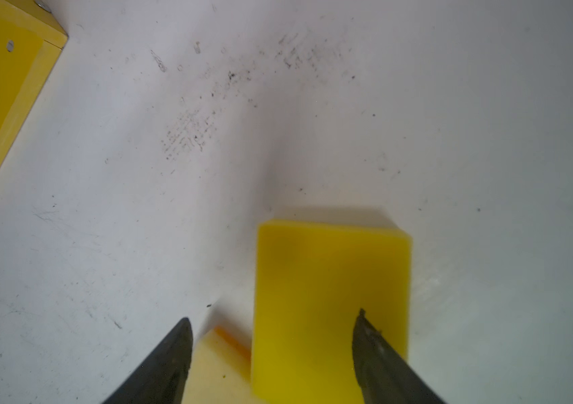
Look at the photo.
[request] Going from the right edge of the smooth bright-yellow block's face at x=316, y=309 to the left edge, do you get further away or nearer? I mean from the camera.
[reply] Further away.
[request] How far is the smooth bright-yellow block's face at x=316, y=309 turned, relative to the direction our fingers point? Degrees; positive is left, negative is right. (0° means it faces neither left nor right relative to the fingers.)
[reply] 23
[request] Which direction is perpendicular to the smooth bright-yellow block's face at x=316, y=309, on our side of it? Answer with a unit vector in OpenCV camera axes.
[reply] x=-0.30, y=0.06, z=-0.95
